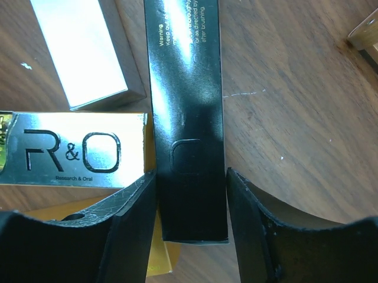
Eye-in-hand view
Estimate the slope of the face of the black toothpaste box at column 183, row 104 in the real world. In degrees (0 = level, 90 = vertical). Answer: 0 degrees
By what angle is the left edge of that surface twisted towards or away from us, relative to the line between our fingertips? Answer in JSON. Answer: {"direction": "away", "degrees": 3}
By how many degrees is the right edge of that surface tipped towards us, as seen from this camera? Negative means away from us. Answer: 5
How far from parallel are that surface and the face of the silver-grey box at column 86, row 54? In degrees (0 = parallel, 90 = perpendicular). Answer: 1 degree
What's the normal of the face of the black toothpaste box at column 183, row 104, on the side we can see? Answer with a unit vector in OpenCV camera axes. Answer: x=-0.07, y=0.10, z=-0.99
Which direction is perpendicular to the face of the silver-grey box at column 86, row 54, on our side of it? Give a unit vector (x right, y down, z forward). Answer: x=-0.06, y=0.11, z=-0.99
